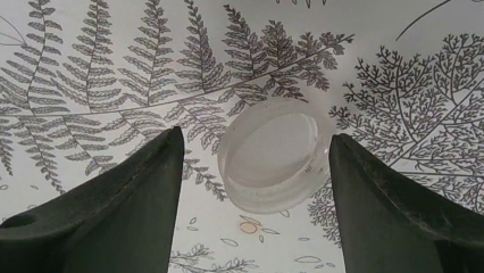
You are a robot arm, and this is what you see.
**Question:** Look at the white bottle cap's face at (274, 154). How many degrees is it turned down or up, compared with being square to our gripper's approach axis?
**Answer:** 19° up

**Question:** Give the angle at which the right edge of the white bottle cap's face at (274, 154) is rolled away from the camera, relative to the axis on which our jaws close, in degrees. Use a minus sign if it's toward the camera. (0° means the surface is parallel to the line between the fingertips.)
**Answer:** -7

